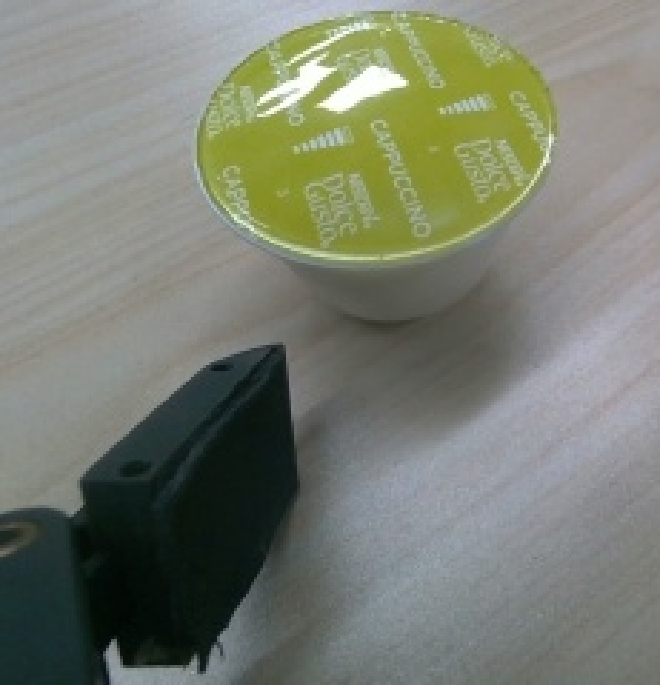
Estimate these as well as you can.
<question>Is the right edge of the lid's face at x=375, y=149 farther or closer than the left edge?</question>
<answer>closer</answer>
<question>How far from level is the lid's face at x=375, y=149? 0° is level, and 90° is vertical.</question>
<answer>1 degree</answer>
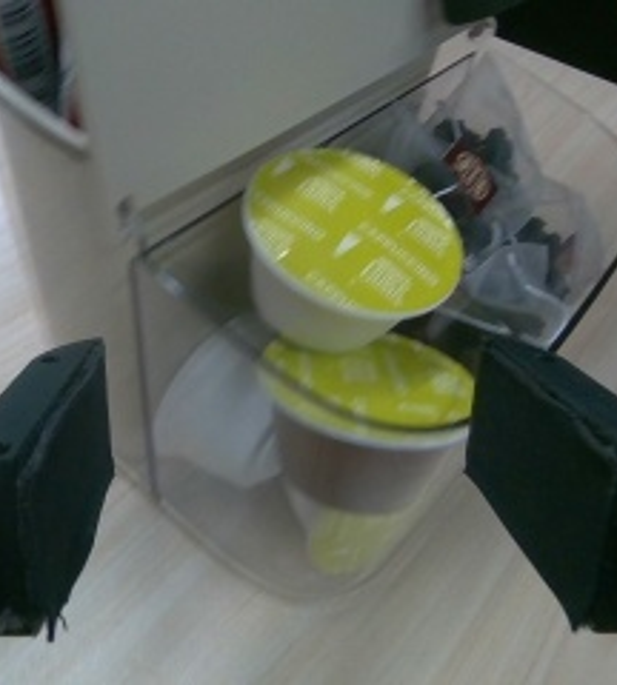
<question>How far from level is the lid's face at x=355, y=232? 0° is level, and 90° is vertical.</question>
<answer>3 degrees</answer>
